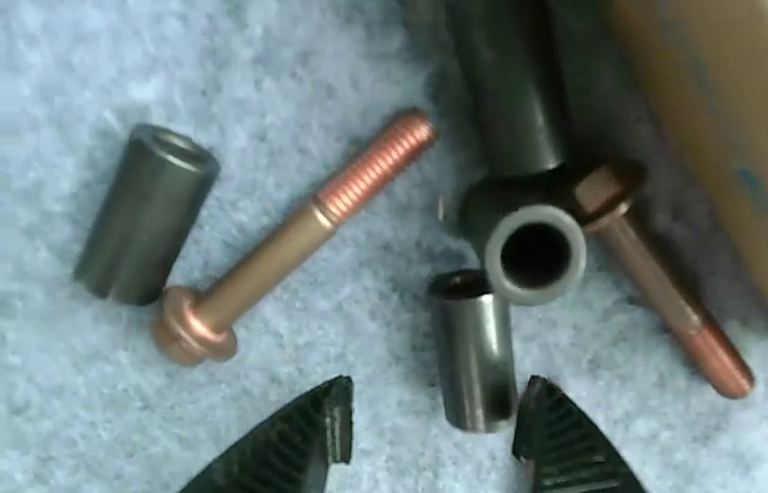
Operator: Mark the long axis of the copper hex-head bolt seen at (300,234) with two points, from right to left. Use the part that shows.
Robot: (428,119) and (166,354)
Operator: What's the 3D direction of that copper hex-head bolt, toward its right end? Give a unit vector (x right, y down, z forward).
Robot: x=0.75, y=-0.65, z=-0.12
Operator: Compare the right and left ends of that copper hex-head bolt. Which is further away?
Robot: left
